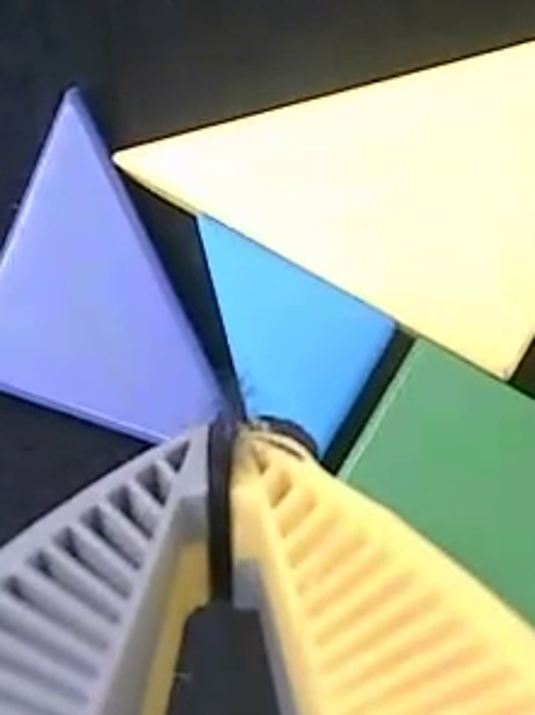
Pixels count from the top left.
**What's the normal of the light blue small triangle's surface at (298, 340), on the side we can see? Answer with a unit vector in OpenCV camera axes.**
(-0.07, -0.12, -0.99)

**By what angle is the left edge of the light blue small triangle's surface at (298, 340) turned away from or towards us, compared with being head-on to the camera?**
3° away from us

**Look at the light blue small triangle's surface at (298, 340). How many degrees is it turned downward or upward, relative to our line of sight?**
8° upward

